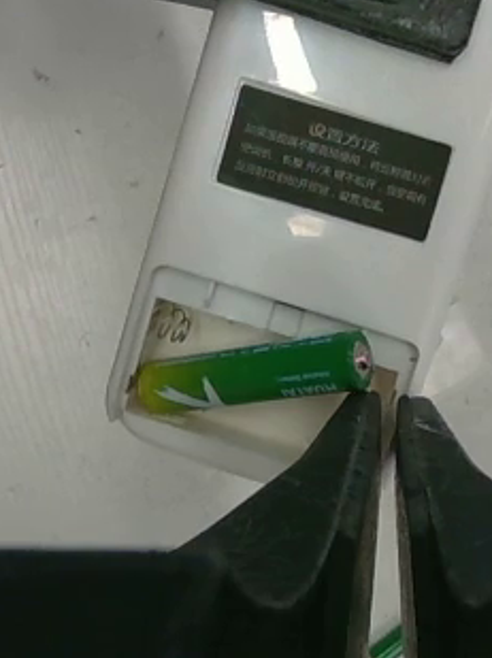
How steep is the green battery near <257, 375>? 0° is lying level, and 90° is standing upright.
23 degrees
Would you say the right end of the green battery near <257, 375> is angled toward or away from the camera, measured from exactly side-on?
Toward the camera
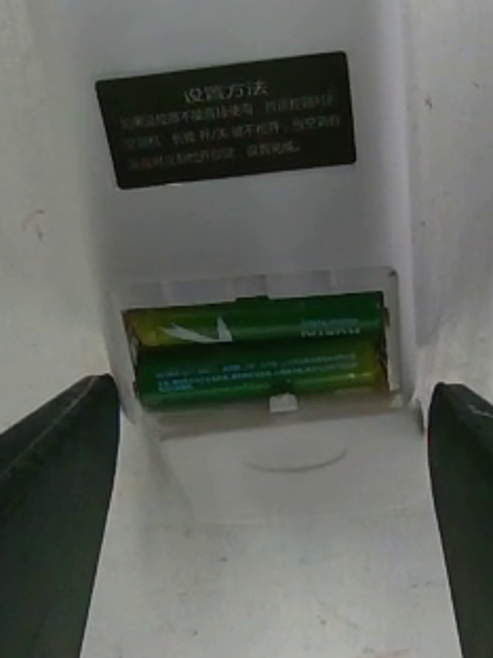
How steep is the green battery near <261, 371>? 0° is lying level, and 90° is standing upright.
2 degrees
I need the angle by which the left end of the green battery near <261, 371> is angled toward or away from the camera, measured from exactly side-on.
Away from the camera by 5 degrees
